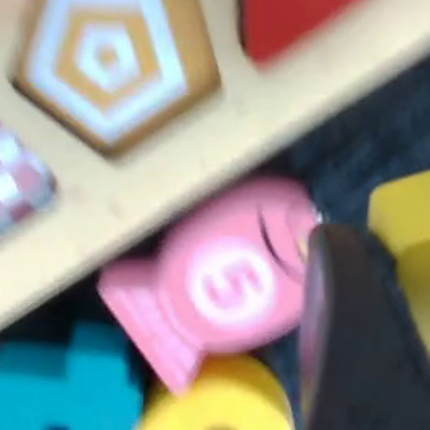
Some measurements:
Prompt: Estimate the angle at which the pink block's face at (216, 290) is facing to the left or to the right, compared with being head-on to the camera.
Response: 1° left

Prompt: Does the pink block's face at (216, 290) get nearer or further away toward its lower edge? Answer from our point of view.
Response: Further away

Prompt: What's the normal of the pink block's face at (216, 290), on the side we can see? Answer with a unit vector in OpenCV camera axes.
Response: (-0.02, 0.33, -0.94)

